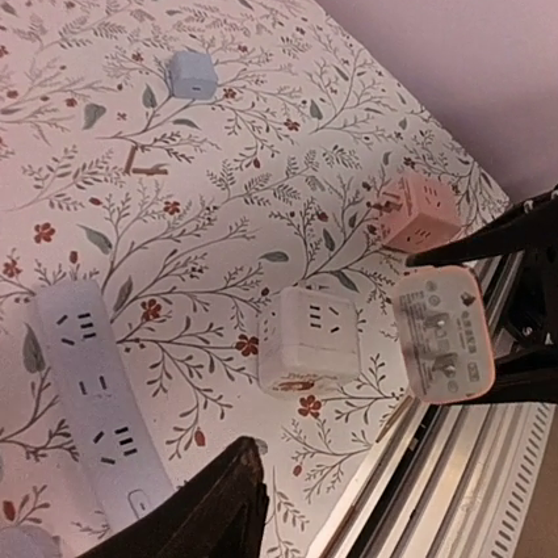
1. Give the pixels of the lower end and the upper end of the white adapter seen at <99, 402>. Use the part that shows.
<149, 518> and <64, 281>
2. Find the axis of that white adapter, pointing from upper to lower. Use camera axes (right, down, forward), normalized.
[0.39, 0.87, -0.30]
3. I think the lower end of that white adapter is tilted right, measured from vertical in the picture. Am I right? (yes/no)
Yes.
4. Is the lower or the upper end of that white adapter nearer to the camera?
Lower.
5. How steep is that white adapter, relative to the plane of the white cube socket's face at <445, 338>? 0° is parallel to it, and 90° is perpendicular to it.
8°.
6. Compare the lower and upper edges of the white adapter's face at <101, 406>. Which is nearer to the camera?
Lower.
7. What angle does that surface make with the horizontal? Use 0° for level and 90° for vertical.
0°.
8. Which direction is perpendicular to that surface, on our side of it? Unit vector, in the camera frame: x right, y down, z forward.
[0.39, -0.45, -0.80]
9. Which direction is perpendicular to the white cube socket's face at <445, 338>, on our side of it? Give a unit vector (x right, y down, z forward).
[-0.44, 0.06, -0.90]
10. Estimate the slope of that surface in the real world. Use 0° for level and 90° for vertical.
58°.
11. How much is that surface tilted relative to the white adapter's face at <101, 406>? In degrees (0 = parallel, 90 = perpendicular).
58°.
